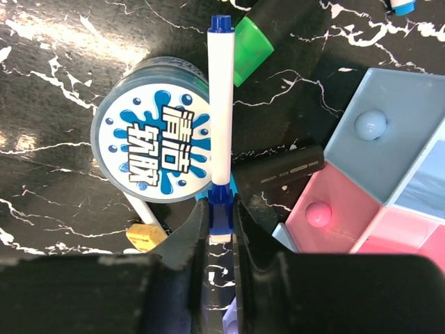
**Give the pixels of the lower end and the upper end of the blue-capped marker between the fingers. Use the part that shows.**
x=221, y=237 and x=220, y=15

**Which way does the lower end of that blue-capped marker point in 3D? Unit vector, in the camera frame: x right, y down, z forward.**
(0.00, 0.85, 0.53)

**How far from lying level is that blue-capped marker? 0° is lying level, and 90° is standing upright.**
4 degrees

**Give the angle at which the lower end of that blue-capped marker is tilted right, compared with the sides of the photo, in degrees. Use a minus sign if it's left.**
0

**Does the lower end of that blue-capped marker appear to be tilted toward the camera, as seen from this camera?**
no

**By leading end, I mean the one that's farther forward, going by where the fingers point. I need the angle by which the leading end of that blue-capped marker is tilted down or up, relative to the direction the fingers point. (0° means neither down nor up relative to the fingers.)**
73 degrees up

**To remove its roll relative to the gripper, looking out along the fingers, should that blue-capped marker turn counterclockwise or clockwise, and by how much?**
turn it 1 degree counterclockwise

